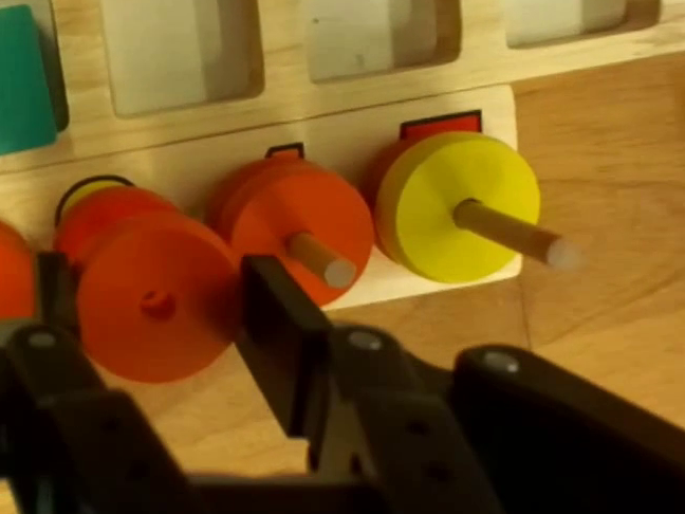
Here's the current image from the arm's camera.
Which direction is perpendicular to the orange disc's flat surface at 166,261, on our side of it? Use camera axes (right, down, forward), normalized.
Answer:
x=0.35, y=0.20, z=-0.91
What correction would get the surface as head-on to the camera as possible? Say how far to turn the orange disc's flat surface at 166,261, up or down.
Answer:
Turn it up by 12 degrees.
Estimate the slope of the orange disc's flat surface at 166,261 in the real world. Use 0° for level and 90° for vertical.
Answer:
5 degrees.
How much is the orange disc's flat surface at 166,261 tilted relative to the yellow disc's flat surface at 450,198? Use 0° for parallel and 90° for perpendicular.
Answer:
5 degrees.
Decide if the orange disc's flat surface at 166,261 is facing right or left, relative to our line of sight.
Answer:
Right.
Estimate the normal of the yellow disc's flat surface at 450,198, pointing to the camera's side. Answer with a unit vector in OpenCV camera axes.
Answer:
x=0.40, y=0.27, z=-0.88
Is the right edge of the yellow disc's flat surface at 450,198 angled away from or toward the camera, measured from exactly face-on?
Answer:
Away from the camera.
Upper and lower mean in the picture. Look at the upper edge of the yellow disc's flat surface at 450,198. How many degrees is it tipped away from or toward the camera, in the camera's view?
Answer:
Toward the camera by 14 degrees.
